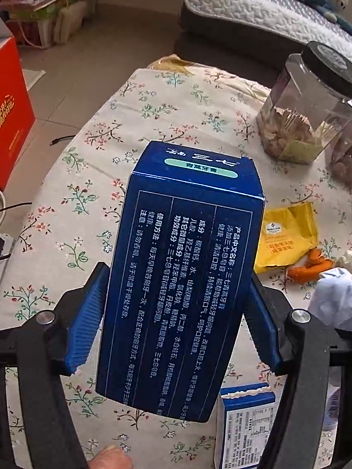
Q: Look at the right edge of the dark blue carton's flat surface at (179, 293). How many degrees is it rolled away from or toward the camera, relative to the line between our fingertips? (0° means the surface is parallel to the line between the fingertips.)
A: 3° toward the camera
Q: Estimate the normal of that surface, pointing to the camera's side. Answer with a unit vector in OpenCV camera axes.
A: x=-0.03, y=0.03, z=-1.00
